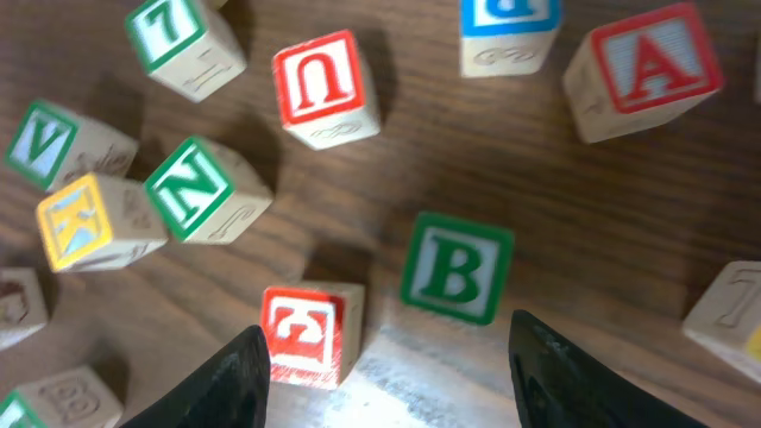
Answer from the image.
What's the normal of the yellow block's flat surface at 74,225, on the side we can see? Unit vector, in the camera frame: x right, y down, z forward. x=-0.21, y=-0.08, z=-0.97
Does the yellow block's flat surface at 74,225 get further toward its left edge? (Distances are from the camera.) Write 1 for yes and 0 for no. 1
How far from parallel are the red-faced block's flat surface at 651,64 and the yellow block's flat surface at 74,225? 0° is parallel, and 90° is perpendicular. 1°.
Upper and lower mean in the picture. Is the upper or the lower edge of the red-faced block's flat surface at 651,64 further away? Upper.
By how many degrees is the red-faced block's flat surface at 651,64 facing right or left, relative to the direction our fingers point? Left by 14°.
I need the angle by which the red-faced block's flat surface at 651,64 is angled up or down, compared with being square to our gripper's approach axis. Up by 30°.
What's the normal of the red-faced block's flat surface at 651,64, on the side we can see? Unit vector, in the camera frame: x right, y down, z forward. x=-0.20, y=-0.09, z=-0.97
